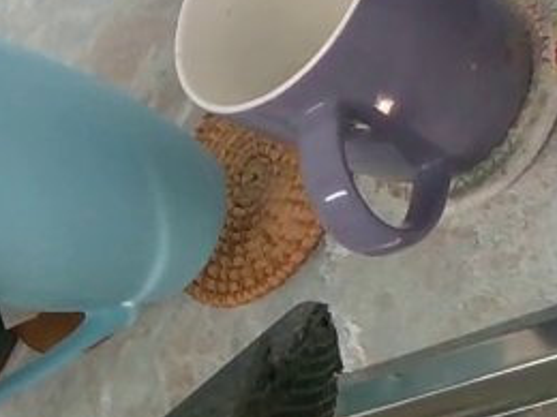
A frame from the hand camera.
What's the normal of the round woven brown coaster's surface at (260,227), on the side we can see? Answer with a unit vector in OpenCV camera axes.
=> [-0.73, -0.30, -0.62]
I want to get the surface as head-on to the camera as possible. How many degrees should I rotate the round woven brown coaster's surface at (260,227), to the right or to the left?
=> turn it 50 degrees right
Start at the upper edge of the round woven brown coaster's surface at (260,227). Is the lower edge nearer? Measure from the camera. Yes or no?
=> yes
